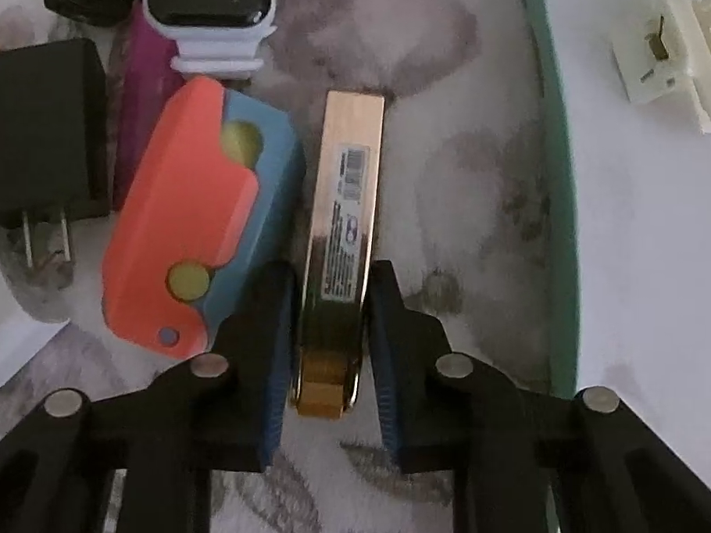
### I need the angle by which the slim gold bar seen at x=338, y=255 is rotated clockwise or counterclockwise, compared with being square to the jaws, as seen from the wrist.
8 degrees clockwise.

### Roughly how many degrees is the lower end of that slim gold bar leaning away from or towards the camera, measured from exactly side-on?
2 degrees towards.

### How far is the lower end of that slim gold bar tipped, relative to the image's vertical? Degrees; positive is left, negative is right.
7

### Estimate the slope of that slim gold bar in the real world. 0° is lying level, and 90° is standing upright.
1 degree.

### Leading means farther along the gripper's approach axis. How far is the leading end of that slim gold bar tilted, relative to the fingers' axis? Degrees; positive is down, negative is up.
-61

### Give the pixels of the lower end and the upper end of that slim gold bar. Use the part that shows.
x=316, y=417 and x=359, y=92

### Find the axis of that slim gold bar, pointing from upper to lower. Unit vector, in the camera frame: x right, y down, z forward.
(-0.12, 0.99, -0.01)

